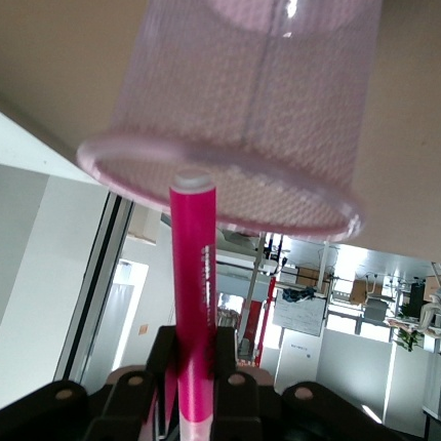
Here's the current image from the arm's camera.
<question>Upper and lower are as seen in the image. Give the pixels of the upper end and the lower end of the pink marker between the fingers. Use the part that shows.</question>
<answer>(194, 170) and (194, 440)</answer>
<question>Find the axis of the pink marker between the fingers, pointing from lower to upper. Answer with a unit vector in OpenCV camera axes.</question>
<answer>x=0.02, y=-0.93, z=-0.37</answer>
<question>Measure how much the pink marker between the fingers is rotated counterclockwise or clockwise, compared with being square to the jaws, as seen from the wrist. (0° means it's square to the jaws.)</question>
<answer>CW by 2°</answer>
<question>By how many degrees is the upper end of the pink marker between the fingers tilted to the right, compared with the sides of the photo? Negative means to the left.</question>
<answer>0</answer>
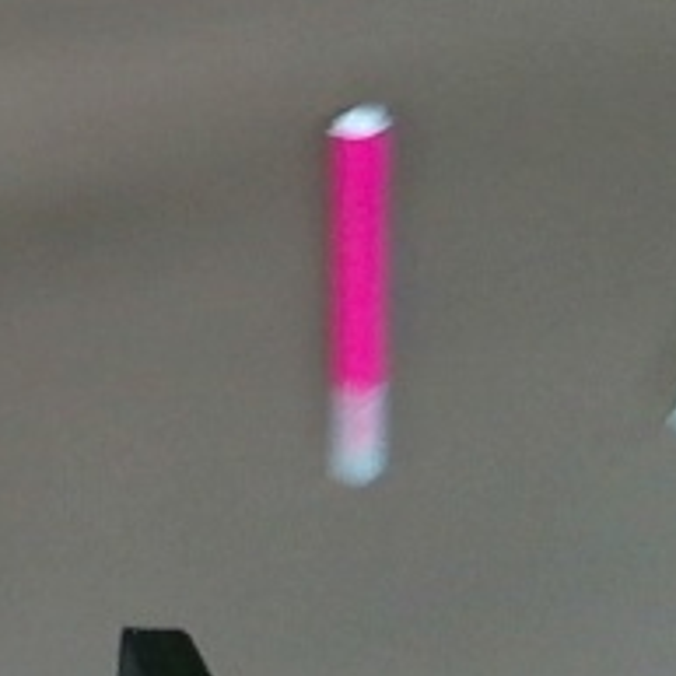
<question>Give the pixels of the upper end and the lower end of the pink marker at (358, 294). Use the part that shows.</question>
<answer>(360, 106) and (357, 485)</answer>
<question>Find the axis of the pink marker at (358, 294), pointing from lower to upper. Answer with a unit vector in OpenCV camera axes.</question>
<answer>x=0.02, y=-0.88, z=-0.48</answer>
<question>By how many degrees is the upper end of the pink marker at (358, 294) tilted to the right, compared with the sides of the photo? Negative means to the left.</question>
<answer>0</answer>
